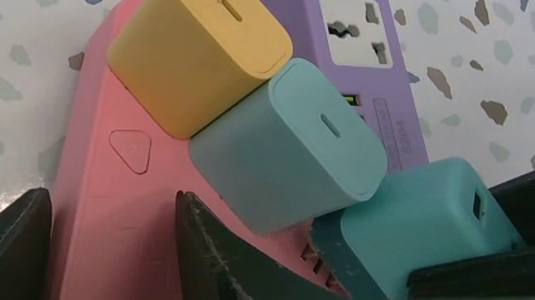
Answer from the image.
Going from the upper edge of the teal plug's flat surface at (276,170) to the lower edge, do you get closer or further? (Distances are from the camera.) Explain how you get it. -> Normal (right, down, forward): [-0.41, 0.52, -0.75]
Result: Further.
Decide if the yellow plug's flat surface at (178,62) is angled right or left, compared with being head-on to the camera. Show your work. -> Normal (right, down, forward): [-0.36, 0.53, -0.77]
Result: Left.
